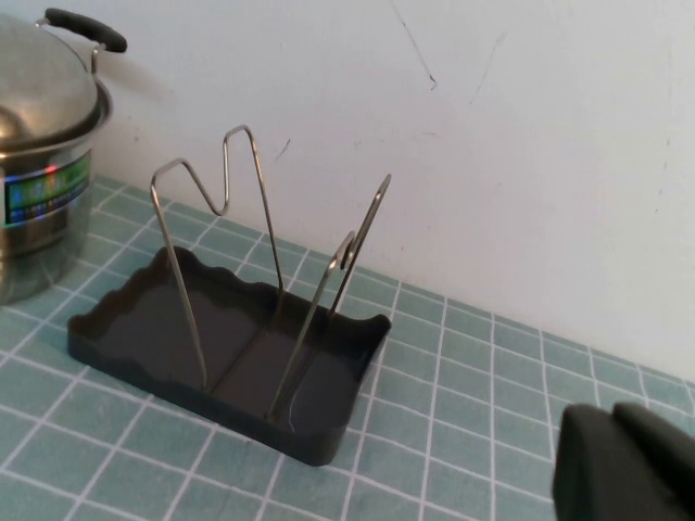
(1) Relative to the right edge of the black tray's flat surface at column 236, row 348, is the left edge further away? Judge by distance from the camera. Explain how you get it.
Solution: Normal (right, down, forward): (0.28, -0.80, -0.52)
Result: no
